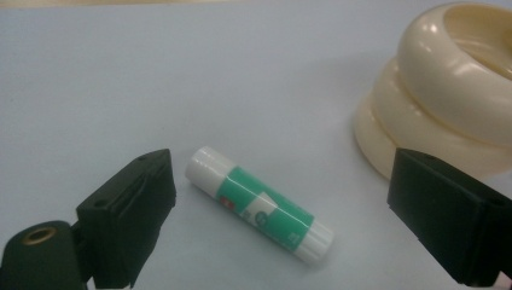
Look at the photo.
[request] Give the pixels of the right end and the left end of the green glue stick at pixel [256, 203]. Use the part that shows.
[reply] [326, 252] and [192, 157]
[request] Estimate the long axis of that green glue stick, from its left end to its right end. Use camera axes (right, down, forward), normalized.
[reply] (0.82, 0.54, -0.19)
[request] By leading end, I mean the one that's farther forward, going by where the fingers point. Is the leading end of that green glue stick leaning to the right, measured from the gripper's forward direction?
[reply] No
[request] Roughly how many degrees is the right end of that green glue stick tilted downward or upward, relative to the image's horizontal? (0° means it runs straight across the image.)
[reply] Downward by 35°
